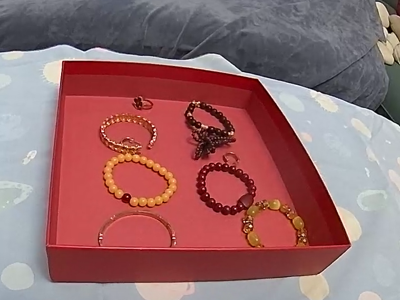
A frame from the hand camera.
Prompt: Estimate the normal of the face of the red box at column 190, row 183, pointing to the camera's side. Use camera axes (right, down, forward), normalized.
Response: [0.28, -0.73, -0.62]

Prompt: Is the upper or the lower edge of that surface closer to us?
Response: lower

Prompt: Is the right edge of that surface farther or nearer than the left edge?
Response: farther

